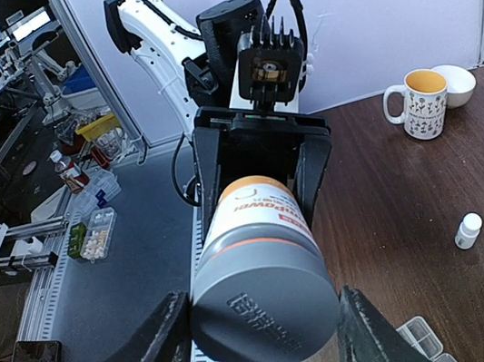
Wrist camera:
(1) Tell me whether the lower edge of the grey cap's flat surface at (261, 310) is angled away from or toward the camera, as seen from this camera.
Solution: away
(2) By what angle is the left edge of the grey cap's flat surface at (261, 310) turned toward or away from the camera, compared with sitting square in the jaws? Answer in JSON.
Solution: {"direction": "toward", "degrees": 5}
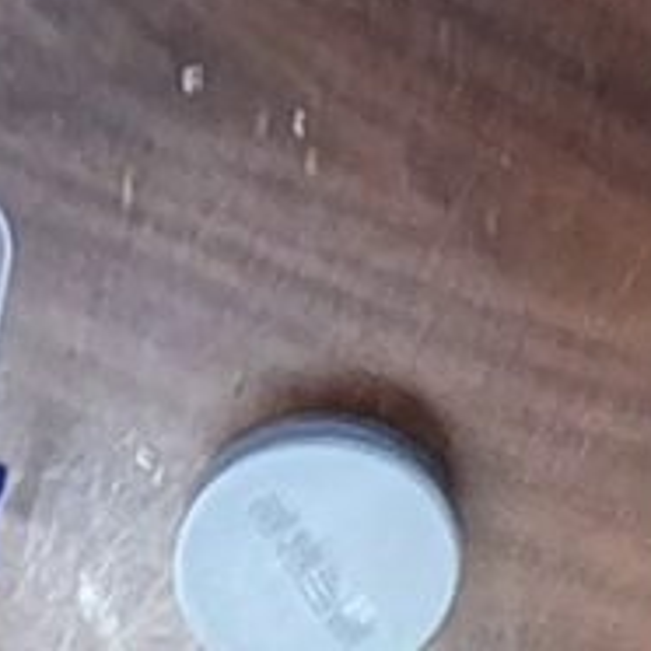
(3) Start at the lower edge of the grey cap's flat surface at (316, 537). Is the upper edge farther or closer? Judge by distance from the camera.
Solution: closer
